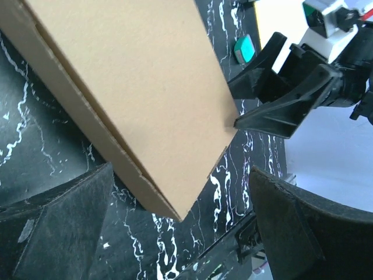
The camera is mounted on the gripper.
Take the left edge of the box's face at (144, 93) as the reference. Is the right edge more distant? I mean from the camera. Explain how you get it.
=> Normal (right, down, forward): x=0.75, y=-0.04, z=-0.66
Result: Yes
